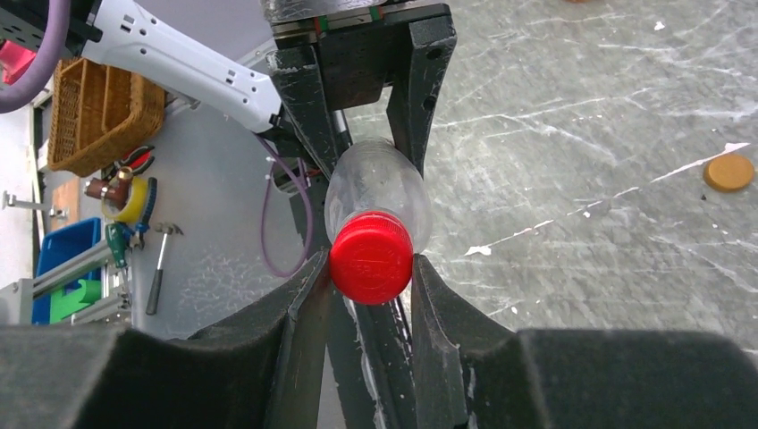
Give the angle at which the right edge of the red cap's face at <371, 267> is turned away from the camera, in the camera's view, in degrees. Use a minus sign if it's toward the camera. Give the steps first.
Normal (right, down, forward): x=-0.01, y=0.35, z=-0.93
Result: -2
